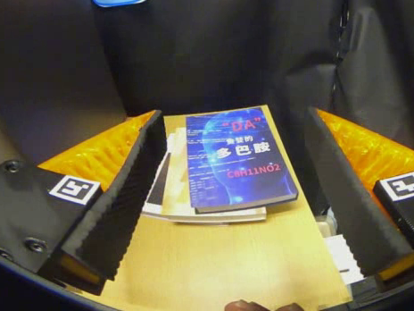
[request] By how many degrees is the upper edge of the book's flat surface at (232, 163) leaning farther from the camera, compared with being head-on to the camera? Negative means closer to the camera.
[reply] 36
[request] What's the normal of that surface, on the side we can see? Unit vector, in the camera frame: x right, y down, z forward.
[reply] [-0.19, -0.62, -0.76]
